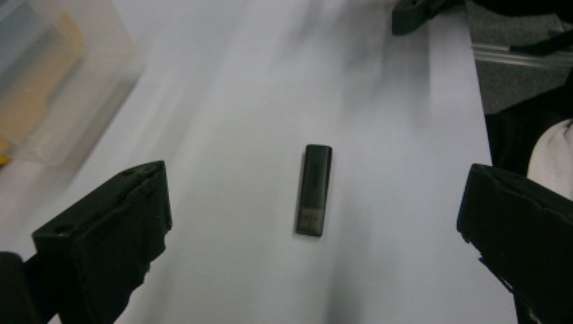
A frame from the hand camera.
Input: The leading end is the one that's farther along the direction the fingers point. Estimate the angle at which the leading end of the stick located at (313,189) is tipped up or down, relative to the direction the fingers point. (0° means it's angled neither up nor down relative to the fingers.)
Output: 45 degrees up
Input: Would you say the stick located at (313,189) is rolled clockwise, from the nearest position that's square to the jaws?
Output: yes
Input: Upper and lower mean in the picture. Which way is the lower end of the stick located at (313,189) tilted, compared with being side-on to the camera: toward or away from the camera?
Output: toward
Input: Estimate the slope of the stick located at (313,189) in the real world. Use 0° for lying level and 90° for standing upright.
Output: 2 degrees
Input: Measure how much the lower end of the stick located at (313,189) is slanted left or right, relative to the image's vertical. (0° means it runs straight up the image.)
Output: 7 degrees left
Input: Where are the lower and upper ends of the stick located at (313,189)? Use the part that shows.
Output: (308,235) and (318,144)
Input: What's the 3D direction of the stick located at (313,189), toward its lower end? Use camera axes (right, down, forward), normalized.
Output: x=-0.15, y=0.88, z=-0.46
